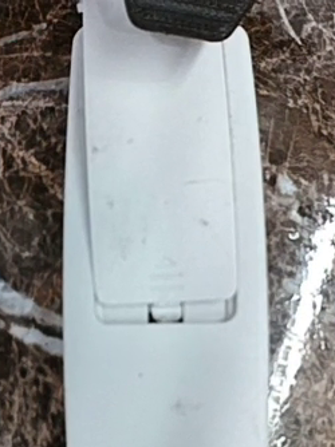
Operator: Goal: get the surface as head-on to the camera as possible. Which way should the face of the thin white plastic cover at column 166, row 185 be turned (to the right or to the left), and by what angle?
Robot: Turn it 1° to the right.
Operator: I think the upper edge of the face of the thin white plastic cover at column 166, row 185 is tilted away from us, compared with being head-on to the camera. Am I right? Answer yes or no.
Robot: Yes.
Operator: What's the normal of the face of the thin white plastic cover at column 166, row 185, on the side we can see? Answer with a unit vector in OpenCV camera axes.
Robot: (-0.02, -0.13, -0.99)
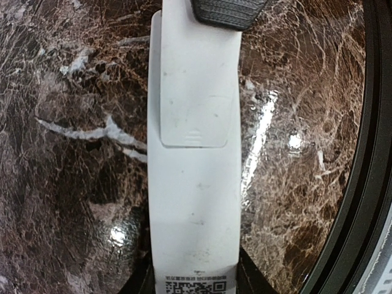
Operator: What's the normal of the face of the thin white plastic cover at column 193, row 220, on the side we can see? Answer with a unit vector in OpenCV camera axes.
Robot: (0.01, -0.03, -1.00)
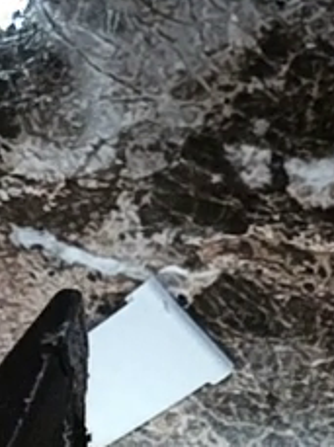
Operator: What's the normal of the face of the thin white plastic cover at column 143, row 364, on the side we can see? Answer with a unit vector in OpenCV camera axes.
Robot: (-0.24, 0.22, -0.95)
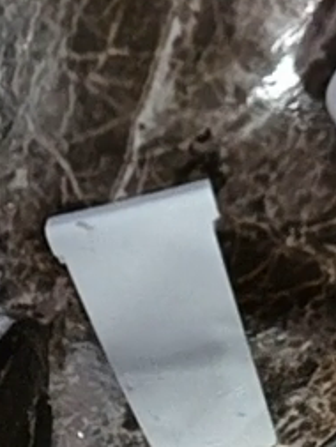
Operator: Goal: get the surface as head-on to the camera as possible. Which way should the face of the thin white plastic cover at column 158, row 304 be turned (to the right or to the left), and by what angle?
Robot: Turn it 4° to the left.
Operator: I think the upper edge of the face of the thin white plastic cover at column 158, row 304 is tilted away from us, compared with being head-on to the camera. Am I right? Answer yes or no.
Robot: No.
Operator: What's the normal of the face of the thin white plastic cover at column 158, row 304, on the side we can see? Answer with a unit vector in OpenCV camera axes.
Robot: (0.07, 0.49, -0.87)
